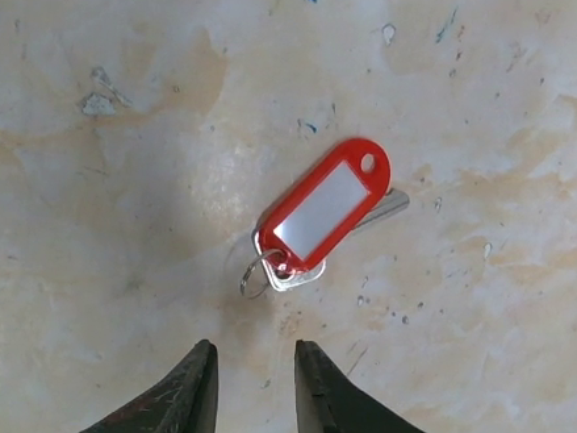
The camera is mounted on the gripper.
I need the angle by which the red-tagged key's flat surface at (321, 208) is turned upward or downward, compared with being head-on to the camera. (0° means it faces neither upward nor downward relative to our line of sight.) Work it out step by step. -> Normal (right, down, forward): (0.35, 0.24, -0.91)
Result: 14° down
